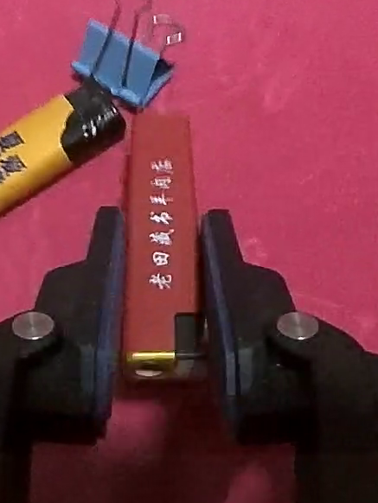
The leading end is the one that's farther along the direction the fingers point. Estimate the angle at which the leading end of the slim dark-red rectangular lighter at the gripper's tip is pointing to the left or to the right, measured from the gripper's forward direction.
1° right.
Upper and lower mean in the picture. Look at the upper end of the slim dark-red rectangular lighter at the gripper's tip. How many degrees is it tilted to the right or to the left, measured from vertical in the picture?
1° right.
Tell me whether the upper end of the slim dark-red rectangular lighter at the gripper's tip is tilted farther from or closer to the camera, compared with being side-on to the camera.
Farther.
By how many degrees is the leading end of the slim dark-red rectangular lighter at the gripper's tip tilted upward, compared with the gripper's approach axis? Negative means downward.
22
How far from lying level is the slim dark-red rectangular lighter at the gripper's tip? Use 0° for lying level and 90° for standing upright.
18°.
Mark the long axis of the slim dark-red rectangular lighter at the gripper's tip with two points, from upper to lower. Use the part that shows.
(x=162, y=111) and (x=159, y=380)
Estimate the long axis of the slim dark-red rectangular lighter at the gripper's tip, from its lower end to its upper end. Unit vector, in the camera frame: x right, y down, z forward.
[-0.03, -0.80, 0.60]
